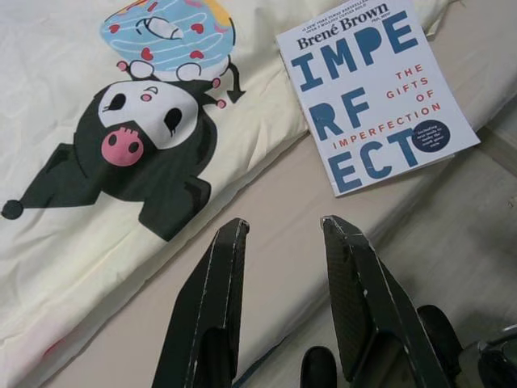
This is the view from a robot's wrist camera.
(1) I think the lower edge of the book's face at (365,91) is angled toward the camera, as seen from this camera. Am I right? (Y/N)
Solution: Y
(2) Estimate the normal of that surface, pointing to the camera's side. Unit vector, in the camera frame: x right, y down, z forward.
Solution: x=-0.20, y=-0.11, z=-0.97
